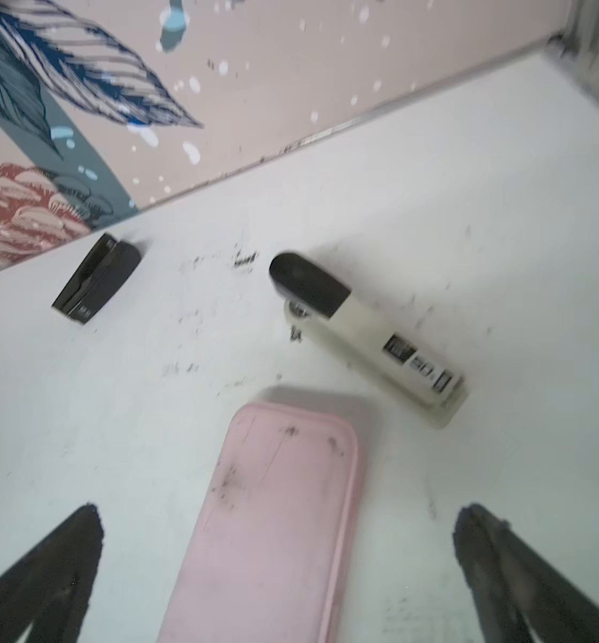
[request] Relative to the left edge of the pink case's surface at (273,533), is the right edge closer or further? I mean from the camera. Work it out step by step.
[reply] Normal (right, down, forward): [-0.32, -0.51, -0.80]
Result: Closer.
